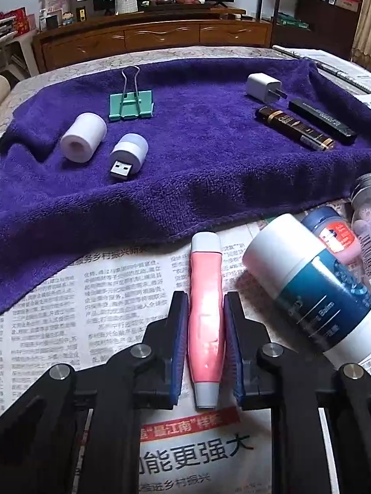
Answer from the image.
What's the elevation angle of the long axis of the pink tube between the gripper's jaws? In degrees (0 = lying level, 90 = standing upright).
3°
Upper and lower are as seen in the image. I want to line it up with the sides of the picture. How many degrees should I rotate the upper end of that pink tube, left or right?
0°
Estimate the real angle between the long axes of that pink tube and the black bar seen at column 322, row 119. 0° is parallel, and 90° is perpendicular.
38°
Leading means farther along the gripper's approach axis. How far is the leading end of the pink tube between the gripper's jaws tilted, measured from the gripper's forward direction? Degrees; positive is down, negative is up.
-40
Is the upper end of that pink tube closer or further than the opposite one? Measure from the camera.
further
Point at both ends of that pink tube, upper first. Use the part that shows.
column 206, row 231 and column 205, row 410
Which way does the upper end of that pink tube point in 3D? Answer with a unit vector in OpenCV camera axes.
(0.05, -0.85, 0.52)
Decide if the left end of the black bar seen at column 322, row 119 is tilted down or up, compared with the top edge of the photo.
up
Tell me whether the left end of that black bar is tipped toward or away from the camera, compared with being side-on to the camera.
away from the camera
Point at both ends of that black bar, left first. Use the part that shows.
column 289, row 101 and column 354, row 140
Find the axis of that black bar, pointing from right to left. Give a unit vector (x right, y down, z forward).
(-0.58, -0.67, 0.46)
